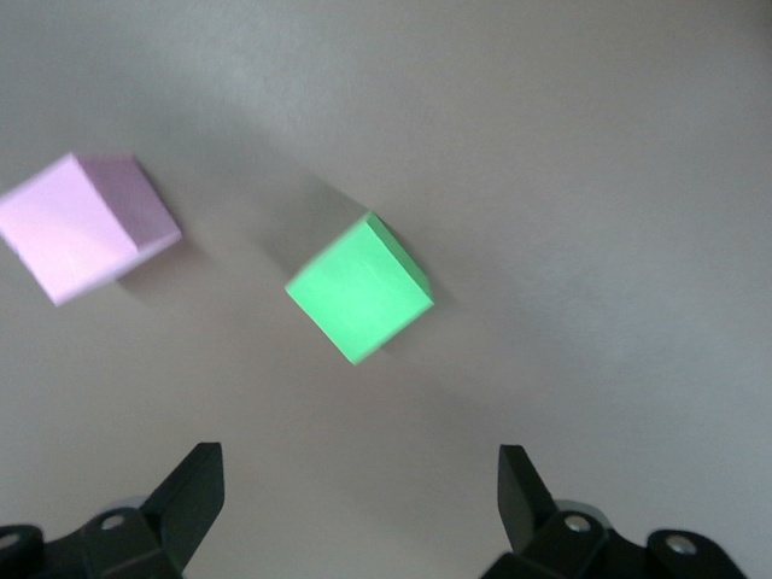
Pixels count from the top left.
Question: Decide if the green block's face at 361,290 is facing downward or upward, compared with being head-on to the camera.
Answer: Down.

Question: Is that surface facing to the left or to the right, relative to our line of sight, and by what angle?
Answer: Left by 3°.

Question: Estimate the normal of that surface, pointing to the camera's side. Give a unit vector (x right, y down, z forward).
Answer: (0.00, 0.27, -0.96)

